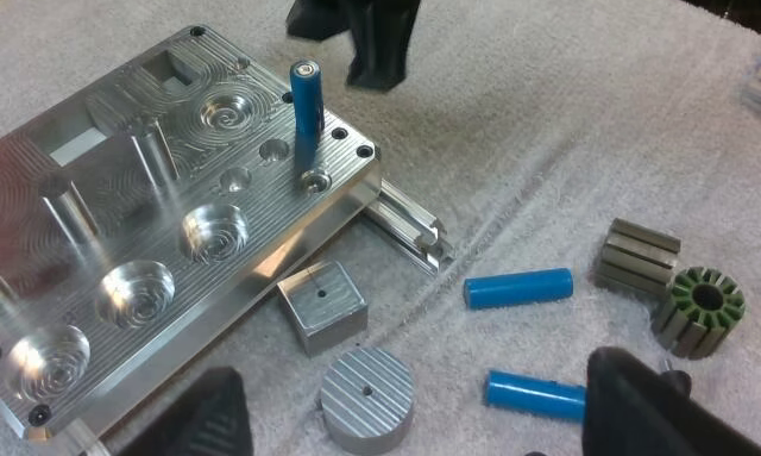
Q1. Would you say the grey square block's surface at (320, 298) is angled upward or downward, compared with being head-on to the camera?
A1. up

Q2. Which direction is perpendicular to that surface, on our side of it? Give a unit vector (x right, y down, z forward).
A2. x=0.00, y=-0.53, z=-0.85

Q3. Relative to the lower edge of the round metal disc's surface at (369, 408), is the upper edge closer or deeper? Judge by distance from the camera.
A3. deeper

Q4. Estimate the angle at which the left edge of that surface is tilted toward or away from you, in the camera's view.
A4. 3 deg away

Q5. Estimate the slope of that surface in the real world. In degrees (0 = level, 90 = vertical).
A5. 2 deg

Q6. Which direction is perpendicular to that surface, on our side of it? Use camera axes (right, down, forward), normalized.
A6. x=-0.03, y=-0.53, z=-0.85

